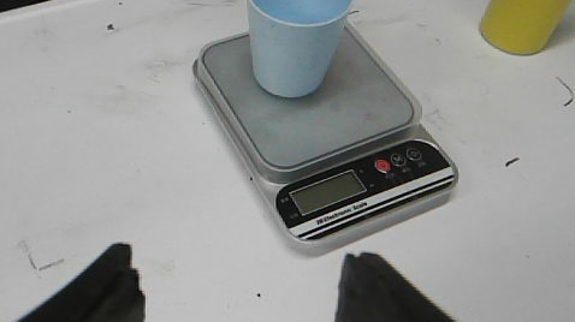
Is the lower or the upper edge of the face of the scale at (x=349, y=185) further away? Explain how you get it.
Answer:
Normal (right, down, forward): [0.15, -0.52, -0.84]
Result: Upper
